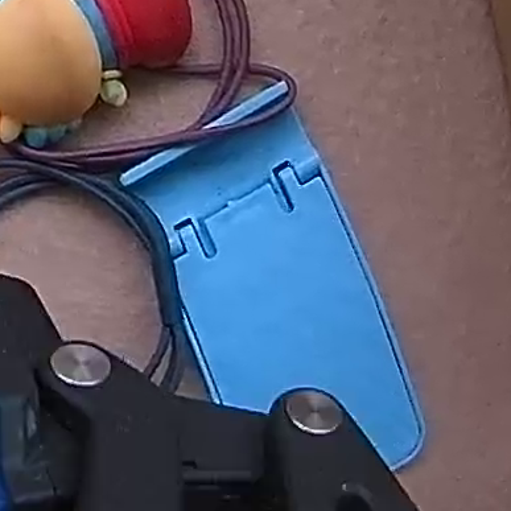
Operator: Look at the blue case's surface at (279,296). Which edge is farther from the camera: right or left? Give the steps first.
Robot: Normal (right, down, forward): [0.11, 0.00, -0.99]
Result: Right
